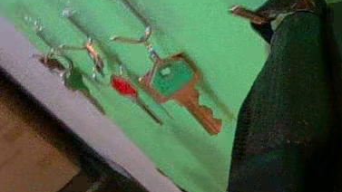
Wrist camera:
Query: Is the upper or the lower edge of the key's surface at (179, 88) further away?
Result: The lower edge
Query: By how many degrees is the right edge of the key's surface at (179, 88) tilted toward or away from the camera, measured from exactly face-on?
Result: Away from the camera by 4°
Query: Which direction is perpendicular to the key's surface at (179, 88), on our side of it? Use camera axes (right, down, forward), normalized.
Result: (0.05, 0.53, -0.85)
